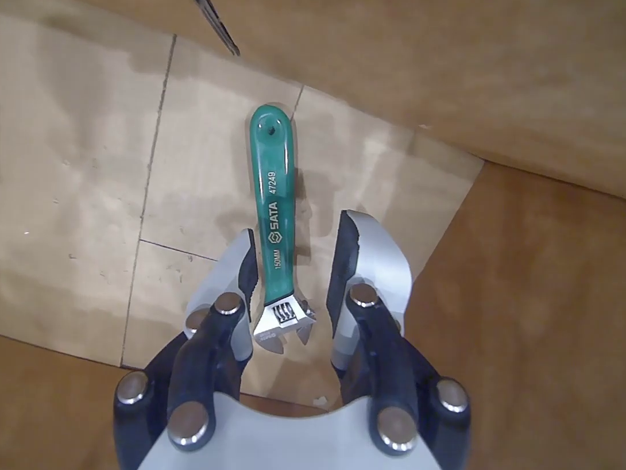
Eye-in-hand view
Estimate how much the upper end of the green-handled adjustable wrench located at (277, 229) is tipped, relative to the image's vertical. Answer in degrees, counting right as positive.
-4

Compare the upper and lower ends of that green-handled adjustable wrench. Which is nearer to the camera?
Upper.

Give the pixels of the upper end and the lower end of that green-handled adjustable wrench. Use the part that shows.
(267, 104) and (286, 352)

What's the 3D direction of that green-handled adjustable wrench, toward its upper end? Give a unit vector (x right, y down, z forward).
[-0.02, -0.92, -0.39]

